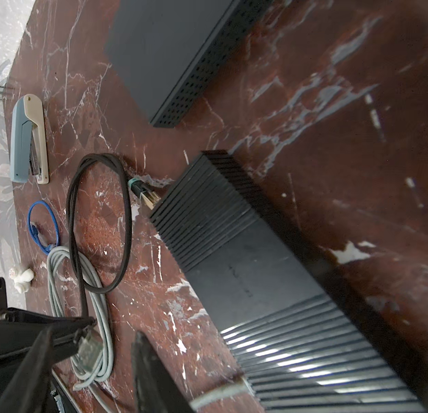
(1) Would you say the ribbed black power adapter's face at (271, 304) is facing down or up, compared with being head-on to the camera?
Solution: Down
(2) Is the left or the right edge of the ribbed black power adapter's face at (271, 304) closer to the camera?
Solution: The right edge
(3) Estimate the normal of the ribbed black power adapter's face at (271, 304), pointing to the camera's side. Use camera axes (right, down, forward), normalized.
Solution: x=-0.51, y=0.10, z=-0.85
